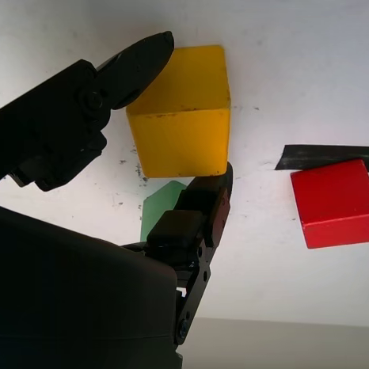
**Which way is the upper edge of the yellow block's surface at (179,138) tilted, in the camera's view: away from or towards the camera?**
Towards

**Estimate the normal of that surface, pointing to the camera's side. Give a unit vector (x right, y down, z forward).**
[0.00, 0.79, -0.61]

